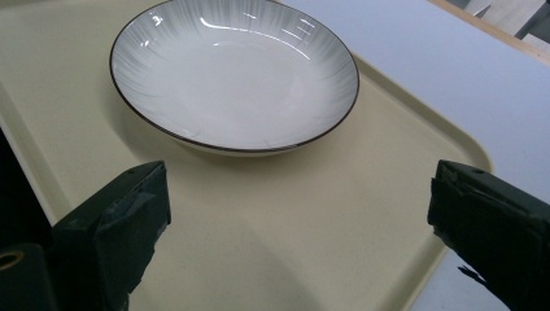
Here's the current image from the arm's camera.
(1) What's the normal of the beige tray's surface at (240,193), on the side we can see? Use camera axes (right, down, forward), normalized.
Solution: (0.15, -0.57, -0.81)
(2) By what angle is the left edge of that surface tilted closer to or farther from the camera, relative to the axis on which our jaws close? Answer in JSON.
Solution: {"direction": "closer", "degrees": 8}
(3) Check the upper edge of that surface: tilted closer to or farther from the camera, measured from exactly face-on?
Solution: Farther
